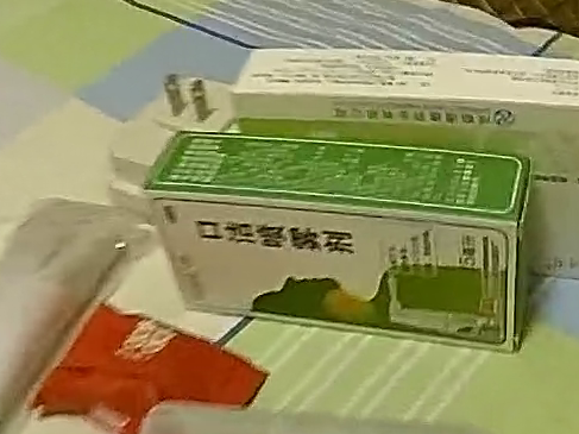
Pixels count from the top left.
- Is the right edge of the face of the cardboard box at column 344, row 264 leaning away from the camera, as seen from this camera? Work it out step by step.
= Normal (right, down, forward): [-0.30, 0.67, -0.68]
Result: No.
